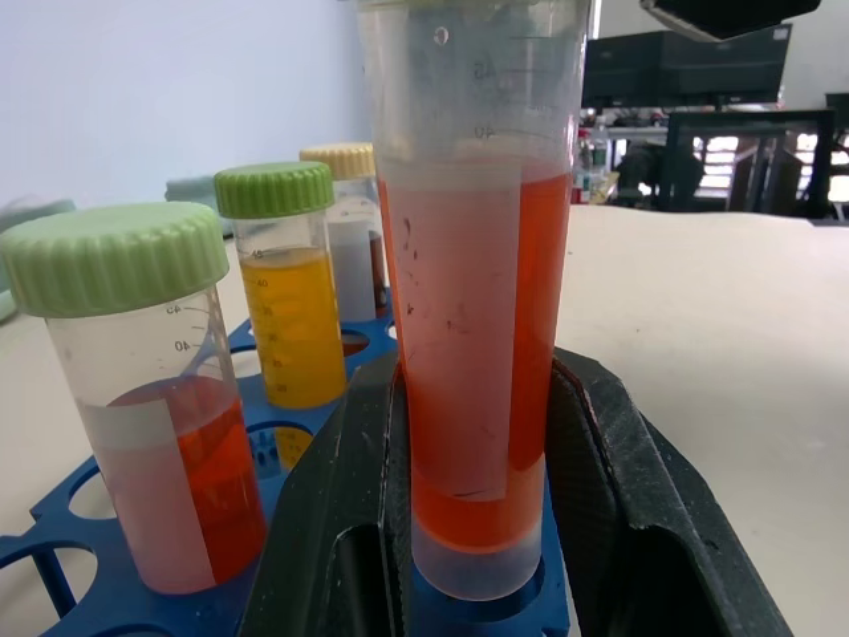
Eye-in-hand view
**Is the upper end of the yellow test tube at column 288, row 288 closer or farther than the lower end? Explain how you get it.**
Ends: upper column 265, row 164; lower column 312, row 407
Axis, lower to upper (right, down, forward): x=-0.07, y=-0.90, z=-0.42
Result: closer

